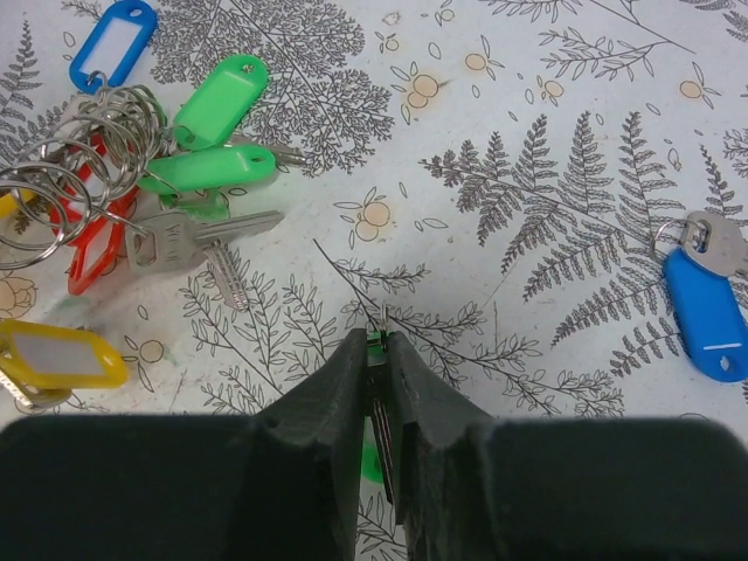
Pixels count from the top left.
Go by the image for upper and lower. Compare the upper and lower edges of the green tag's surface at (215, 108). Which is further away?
Upper
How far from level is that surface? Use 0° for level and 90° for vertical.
2 degrees
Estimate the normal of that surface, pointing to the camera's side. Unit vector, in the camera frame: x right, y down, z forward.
[0.01, -0.30, -0.95]
